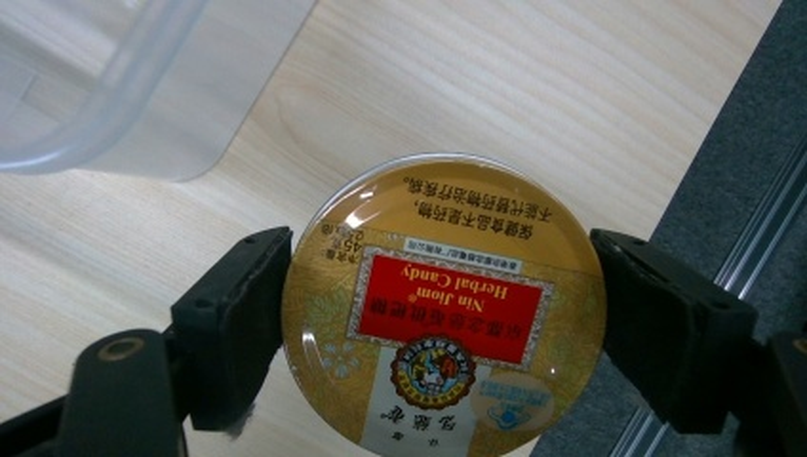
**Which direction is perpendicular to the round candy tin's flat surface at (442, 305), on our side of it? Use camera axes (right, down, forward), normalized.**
(0.03, 0.13, -0.99)

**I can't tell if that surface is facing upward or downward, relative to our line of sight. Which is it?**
Down

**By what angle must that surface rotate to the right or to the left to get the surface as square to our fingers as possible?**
Turn it left by 1 degree

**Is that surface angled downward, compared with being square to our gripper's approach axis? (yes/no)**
No

